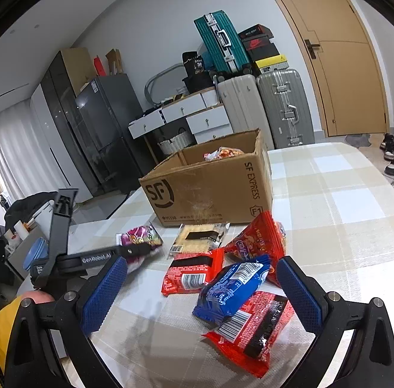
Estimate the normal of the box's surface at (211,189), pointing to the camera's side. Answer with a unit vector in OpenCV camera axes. x=-0.37, y=0.53, z=-0.76
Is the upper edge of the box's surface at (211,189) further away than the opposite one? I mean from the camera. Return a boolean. False
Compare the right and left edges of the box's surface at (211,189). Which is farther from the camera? Left.
